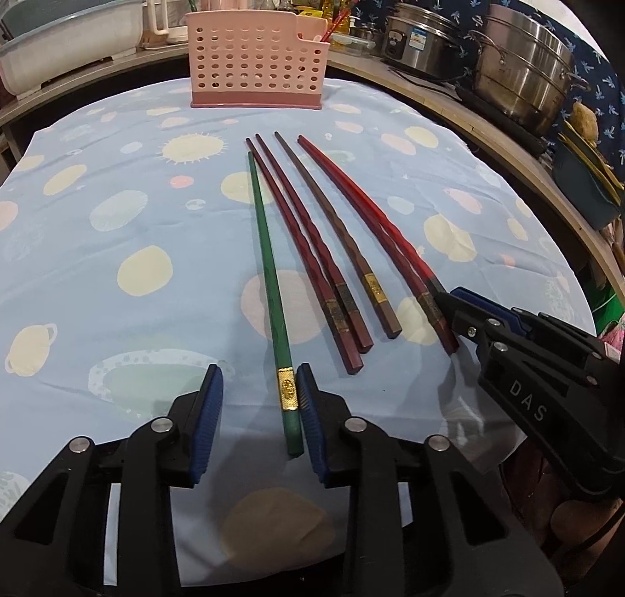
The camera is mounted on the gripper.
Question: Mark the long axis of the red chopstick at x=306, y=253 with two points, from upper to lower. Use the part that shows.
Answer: x=247, y=138 and x=357, y=372

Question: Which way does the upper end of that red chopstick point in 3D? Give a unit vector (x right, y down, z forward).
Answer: x=-0.33, y=-0.81, z=0.49

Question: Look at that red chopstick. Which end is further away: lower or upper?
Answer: the upper end

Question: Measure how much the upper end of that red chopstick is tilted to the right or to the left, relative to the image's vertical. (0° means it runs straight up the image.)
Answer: to the left by 25 degrees

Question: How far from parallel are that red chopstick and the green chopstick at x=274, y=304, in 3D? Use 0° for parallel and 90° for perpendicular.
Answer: 8 degrees

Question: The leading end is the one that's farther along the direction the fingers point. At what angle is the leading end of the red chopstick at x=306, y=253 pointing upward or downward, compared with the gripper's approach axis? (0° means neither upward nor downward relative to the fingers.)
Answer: upward by 41 degrees

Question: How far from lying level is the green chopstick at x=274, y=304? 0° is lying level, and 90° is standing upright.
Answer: 2 degrees

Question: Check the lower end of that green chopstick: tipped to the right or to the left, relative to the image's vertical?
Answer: to the right

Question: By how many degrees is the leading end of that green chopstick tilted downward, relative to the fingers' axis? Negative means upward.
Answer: -40

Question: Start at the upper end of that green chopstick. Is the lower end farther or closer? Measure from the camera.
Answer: closer

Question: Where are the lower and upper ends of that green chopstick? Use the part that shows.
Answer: x=296, y=457 and x=249, y=151

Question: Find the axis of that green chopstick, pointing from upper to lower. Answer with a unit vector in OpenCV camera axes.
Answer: x=0.20, y=0.82, z=-0.53

